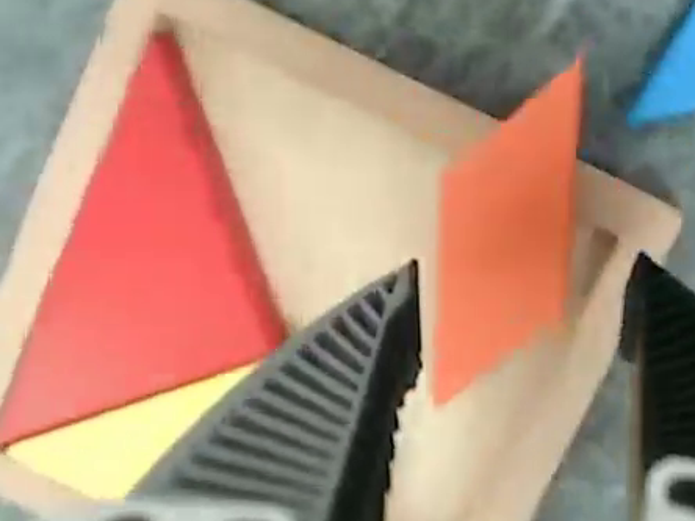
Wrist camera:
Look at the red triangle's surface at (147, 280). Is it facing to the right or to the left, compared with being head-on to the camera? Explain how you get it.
Normal (right, down, forward): [-0.29, 0.20, -0.93]
Result: to the left

